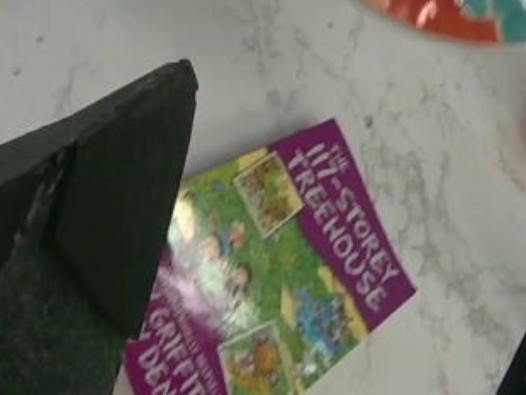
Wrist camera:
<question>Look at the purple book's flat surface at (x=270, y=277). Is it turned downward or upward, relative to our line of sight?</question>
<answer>up</answer>
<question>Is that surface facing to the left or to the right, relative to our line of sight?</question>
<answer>right</answer>
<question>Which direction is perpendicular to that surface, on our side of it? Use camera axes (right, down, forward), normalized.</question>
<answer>x=0.61, y=-0.23, z=-0.76</answer>
